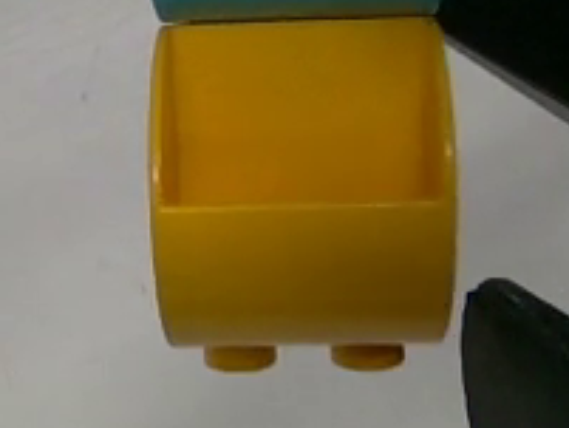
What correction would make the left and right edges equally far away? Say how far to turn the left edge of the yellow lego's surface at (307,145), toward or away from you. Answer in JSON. {"turn": "none", "degrees": 0}
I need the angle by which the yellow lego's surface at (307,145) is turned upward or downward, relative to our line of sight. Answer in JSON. {"direction": "up", "degrees": 3}
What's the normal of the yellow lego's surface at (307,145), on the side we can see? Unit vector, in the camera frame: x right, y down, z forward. [-0.02, 0.00, -1.00]
